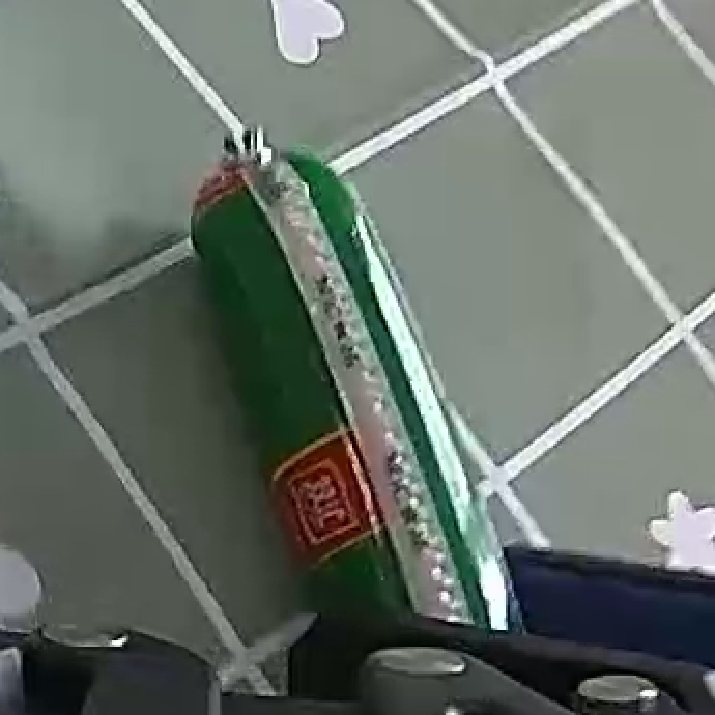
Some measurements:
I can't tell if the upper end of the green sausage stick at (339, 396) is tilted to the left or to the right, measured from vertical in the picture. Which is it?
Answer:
Left.
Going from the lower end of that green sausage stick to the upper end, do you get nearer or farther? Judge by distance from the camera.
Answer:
Farther.
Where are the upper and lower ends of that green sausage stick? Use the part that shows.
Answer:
(246, 133) and (418, 662)
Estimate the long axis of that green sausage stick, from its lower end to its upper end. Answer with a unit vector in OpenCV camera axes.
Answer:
x=-0.33, y=-0.90, z=0.29
